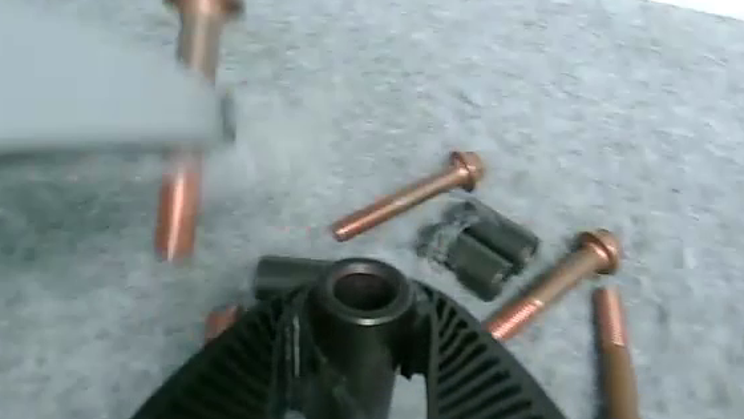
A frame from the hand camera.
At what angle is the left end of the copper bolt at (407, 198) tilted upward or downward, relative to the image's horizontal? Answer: downward by 27 deg
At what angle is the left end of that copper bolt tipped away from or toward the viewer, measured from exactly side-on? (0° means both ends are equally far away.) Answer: toward the viewer by 20 deg
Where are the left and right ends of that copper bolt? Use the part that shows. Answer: (333, 235) and (481, 160)
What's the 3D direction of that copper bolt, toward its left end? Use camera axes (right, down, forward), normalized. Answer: (-0.86, 0.43, -0.28)
